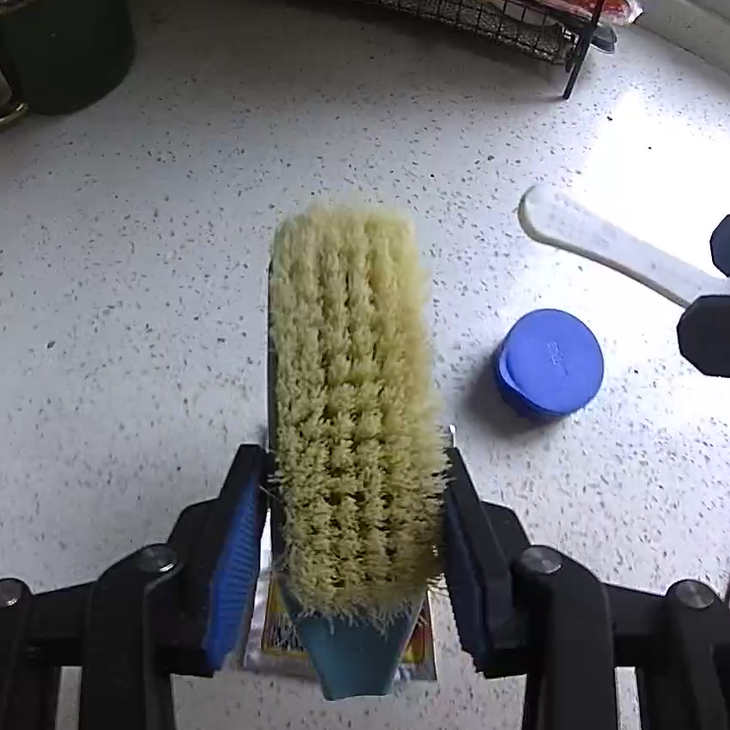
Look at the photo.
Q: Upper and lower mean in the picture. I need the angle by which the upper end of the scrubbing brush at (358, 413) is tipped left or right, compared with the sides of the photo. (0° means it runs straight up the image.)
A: left by 2 degrees
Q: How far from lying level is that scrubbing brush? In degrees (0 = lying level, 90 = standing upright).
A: 8 degrees
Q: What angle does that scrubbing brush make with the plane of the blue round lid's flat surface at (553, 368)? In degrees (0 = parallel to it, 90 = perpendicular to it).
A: 8 degrees
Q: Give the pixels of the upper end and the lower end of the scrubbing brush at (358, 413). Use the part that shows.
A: (348, 202) and (366, 623)
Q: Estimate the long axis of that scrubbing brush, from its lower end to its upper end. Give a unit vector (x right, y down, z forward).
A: [-0.05, -0.98, 0.19]
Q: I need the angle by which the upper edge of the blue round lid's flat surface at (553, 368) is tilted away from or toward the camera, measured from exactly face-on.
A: away by 20 degrees
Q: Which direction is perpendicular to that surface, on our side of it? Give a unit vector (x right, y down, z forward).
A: [0.05, -0.32, -0.95]
